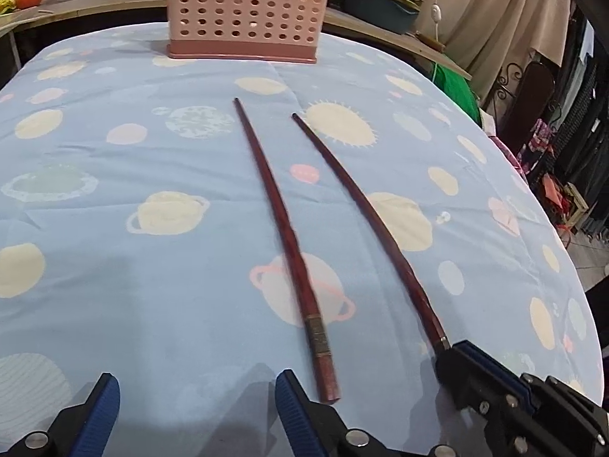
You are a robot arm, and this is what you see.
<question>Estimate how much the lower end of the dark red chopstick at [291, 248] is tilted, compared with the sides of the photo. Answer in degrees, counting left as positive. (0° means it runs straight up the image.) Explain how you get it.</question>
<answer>Ends: lower [331, 403]; upper [234, 98]
Result: -18</answer>
